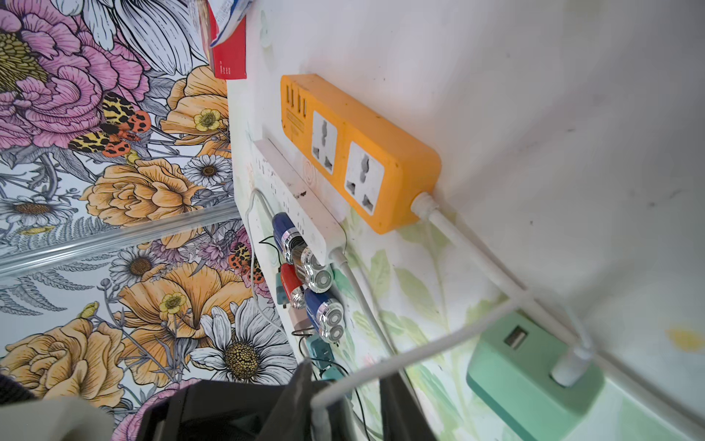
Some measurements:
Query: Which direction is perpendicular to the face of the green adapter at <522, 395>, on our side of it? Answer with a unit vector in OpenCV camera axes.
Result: [-0.82, 0.35, -0.46]
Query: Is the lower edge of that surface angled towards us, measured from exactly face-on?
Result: No
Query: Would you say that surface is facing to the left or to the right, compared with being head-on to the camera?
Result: Left
